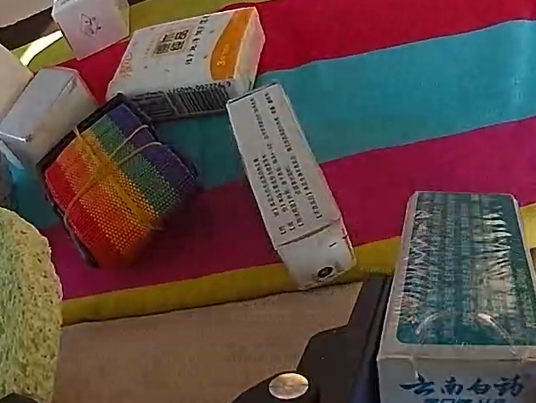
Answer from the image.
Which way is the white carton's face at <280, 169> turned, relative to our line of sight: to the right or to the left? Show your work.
Normal (right, down, forward): x=-0.32, y=-0.53, z=-0.78
Result: left
